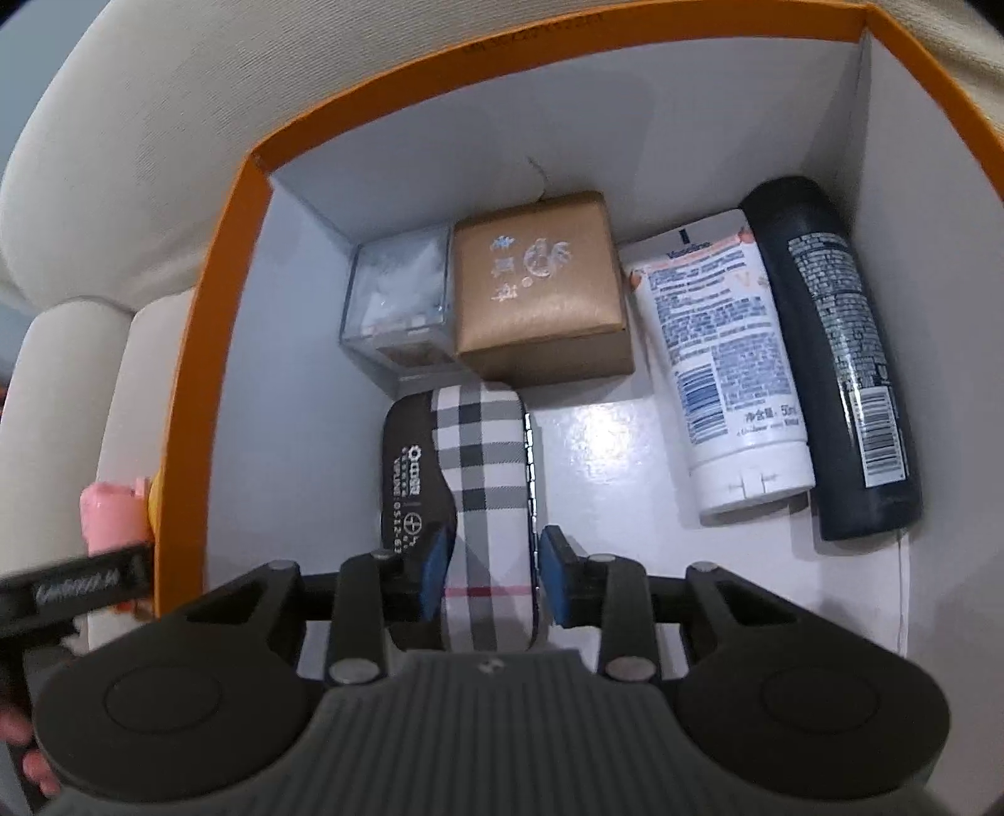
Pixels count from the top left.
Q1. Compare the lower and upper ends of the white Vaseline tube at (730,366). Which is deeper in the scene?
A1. upper

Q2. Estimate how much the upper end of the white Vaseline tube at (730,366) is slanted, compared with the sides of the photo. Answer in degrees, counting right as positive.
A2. -12

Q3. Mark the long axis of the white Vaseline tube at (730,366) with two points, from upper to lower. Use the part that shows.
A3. (690,221) and (753,515)

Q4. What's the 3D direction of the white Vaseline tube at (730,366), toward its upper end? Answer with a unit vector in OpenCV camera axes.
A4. (-0.03, -0.94, 0.34)

